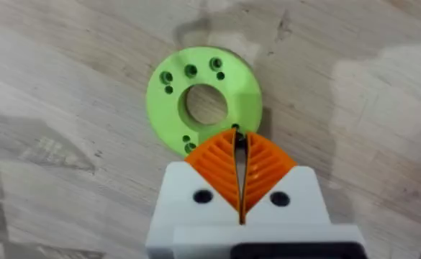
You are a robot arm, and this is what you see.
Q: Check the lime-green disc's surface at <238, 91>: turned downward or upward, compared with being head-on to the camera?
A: down
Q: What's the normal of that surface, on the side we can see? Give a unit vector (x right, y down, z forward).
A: (-0.15, 0.30, -0.94)
